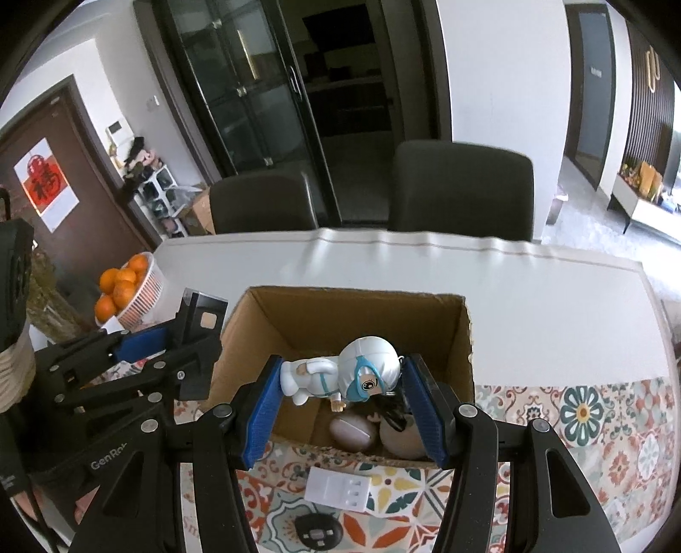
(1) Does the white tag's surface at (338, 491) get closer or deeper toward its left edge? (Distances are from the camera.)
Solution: deeper
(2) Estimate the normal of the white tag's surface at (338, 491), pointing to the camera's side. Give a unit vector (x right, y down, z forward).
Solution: x=-0.21, y=-0.64, z=-0.74
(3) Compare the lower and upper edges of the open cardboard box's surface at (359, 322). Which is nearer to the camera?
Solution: the upper edge
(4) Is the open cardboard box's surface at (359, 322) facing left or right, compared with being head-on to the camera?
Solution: left
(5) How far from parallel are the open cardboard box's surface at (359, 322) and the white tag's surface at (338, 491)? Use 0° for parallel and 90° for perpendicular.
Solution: 87°
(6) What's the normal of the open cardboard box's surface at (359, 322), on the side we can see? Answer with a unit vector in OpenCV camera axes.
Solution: x=-0.24, y=0.73, z=-0.64
